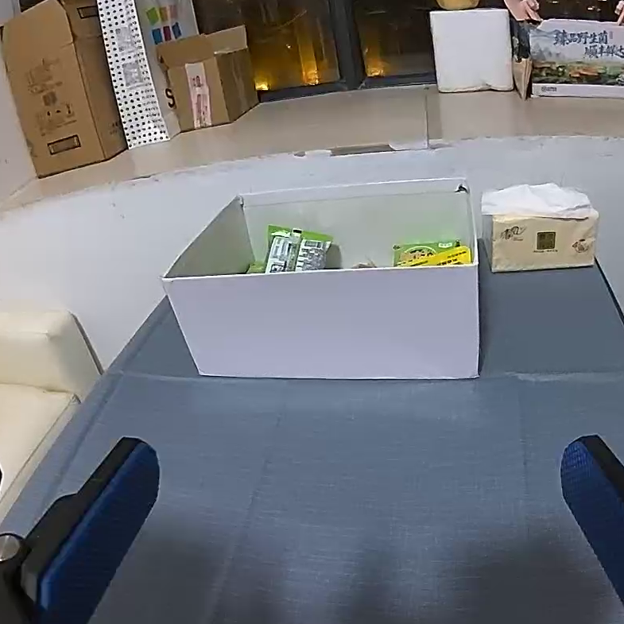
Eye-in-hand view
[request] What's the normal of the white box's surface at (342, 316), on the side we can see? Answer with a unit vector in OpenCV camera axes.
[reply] x=-0.22, y=0.59, z=-0.78
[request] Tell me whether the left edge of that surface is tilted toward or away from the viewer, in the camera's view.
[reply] Away from the viewer.
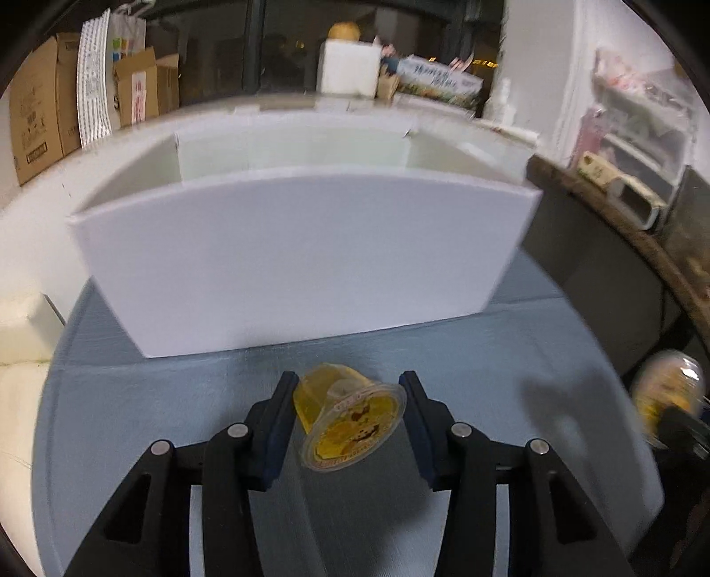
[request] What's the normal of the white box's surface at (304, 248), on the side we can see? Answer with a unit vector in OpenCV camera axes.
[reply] x=0.26, y=0.69, z=-0.68
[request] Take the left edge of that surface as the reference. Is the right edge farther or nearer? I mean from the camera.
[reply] Farther.
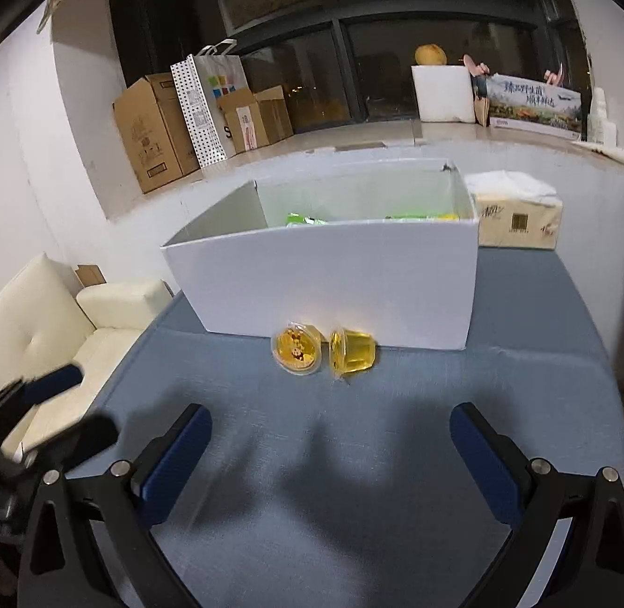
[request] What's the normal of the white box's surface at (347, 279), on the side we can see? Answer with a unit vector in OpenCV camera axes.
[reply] x=-0.31, y=0.66, z=-0.69
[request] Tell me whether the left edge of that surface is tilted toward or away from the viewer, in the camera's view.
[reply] Away from the viewer.
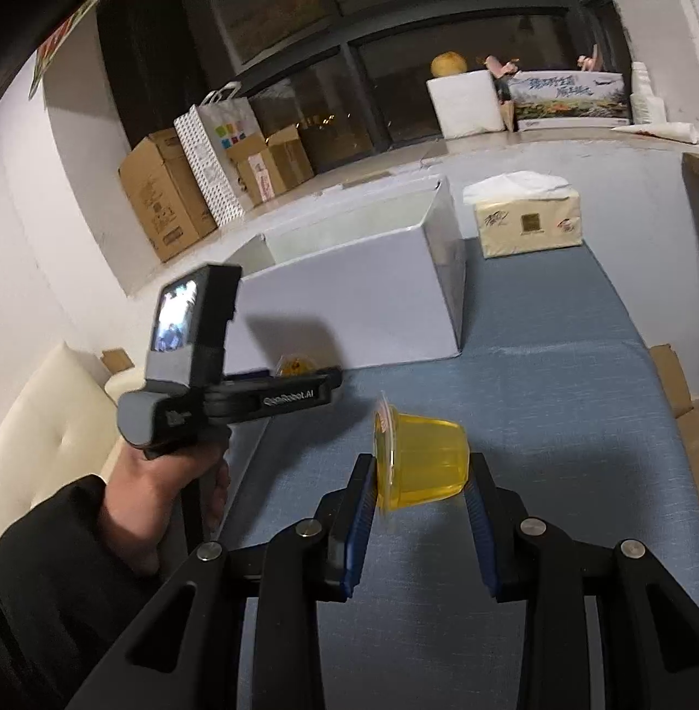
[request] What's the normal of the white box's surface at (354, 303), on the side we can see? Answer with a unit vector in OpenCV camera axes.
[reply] x=-0.26, y=0.67, z=-0.70
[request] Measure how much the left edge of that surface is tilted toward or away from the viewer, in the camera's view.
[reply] Away from the viewer by 18°.
